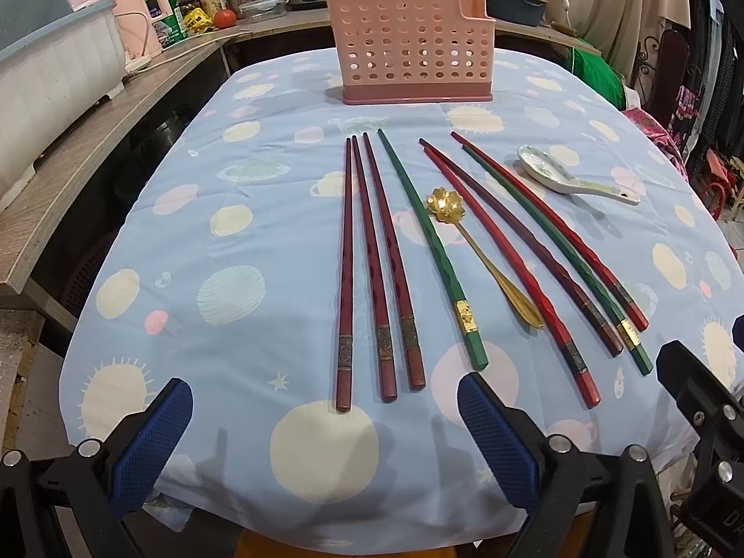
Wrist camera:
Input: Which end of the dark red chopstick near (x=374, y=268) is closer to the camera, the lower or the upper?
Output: lower
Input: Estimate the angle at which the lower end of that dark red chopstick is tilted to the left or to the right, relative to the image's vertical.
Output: right by 8°
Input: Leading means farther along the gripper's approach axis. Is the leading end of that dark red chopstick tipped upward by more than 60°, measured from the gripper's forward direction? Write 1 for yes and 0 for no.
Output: 0
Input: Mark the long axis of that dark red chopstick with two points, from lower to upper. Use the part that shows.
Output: (x=389, y=401) and (x=353, y=135)
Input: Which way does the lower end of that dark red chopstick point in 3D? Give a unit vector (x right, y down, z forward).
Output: [0.10, 0.81, -0.58]
